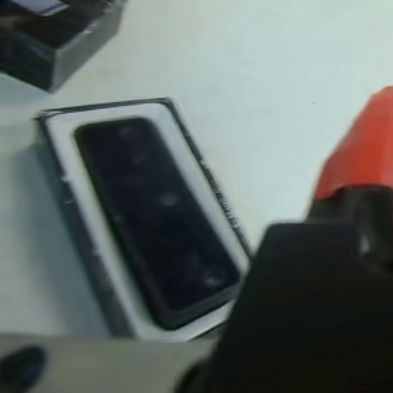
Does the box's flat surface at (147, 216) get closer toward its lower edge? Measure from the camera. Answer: yes
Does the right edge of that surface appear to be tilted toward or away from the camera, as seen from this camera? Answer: away
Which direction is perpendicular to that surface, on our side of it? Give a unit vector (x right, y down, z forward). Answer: x=0.21, y=-0.49, z=-0.85
